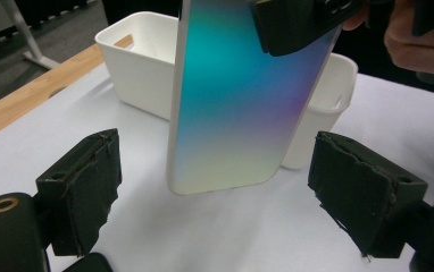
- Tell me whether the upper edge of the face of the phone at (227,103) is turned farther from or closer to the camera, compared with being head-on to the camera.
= closer
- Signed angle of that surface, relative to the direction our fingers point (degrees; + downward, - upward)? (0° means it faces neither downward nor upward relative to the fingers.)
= 19
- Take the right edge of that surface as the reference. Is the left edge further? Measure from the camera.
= no
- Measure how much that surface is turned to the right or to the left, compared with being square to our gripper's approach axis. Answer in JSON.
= {"direction": "right", "degrees": 15}
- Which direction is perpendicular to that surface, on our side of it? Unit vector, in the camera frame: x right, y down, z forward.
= x=0.31, y=0.59, z=-0.75
